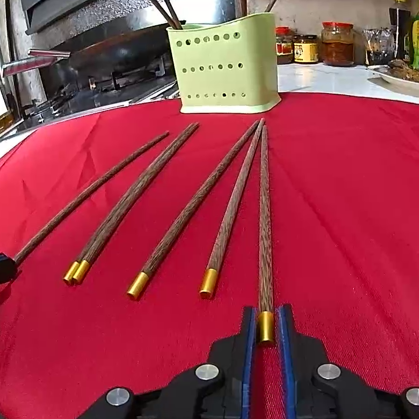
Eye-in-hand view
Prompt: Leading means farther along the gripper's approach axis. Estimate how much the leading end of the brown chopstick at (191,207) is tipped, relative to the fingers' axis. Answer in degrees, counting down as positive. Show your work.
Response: Ends: upper (258,121); lower (131,298)
Axis, lower to upper (right, down, forward): (0.39, -0.60, 0.70)
Fingers: (0.18, -0.14, 0.97)
Result: -30

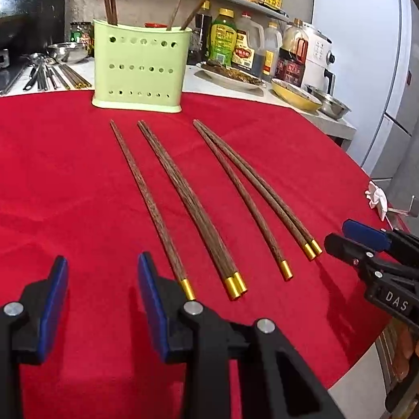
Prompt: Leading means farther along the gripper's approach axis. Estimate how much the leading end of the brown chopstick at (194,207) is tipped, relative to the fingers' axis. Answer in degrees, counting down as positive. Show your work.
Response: Ends: upper (139,121); lower (240,296)
Axis, lower to upper (right, down, forward): (-0.44, -0.70, 0.56)
Fingers: (-0.41, -0.29, 0.86)
Result: -28

